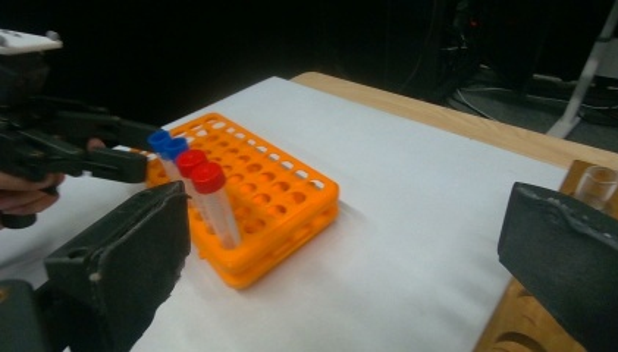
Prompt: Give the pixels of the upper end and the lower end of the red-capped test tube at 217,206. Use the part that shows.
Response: 201,163 and 233,248

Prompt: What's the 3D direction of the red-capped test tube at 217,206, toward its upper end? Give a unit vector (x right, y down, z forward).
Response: [-0.05, -0.73, -0.68]

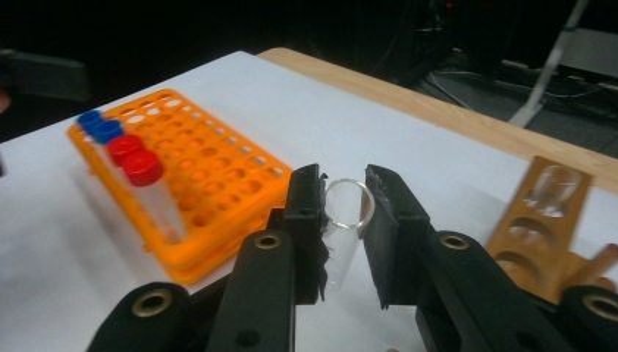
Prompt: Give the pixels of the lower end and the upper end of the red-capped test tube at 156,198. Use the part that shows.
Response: 179,241 and 131,153

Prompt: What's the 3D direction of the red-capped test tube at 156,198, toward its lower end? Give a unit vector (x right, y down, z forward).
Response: [-0.02, 0.67, 0.74]

